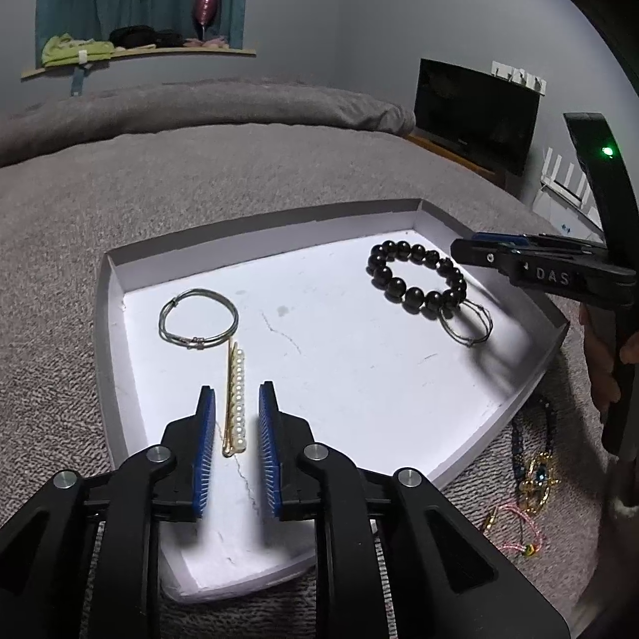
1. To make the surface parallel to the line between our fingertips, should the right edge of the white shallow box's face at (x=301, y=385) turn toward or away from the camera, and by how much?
0 deg
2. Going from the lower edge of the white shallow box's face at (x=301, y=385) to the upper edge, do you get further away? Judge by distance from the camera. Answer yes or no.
yes
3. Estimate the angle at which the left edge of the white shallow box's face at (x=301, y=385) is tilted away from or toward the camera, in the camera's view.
11 deg toward
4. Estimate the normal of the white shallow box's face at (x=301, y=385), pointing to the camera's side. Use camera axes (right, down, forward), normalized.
[0.19, -0.71, -0.68]
